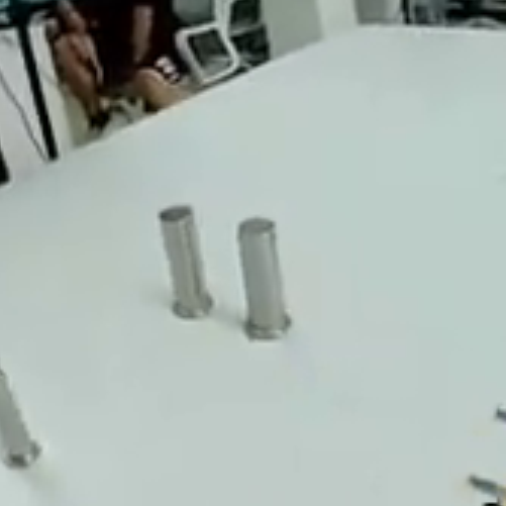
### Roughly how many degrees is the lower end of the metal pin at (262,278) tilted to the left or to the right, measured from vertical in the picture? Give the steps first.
Ends: lower (269,338); upper (254,218)
Result: Right by 7 degrees.

